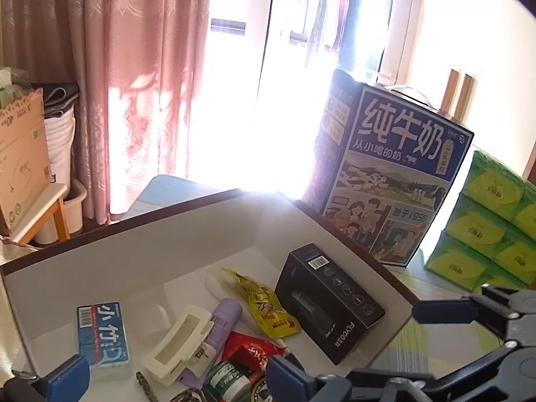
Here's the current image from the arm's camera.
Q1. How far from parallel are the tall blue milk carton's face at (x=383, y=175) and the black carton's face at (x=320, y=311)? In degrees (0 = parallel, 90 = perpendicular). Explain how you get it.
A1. Normal (right, down, forward): x=0.17, y=0.54, z=-0.83
Other normal: x=-0.69, y=0.19, z=-0.70
Result: 56°

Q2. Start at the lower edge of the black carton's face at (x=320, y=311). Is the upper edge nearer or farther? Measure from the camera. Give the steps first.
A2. Normal (right, down, forward): x=-0.69, y=0.19, z=-0.70
Result: nearer

